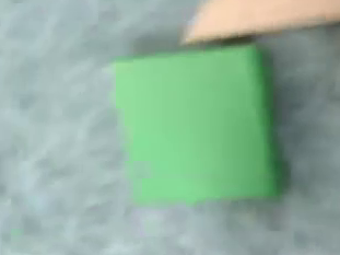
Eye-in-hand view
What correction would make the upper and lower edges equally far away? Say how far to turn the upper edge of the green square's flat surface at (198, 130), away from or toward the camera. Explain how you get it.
Normal (right, down, forward): (-0.45, 0.11, -0.89)
Result: turn it 7° away from the camera
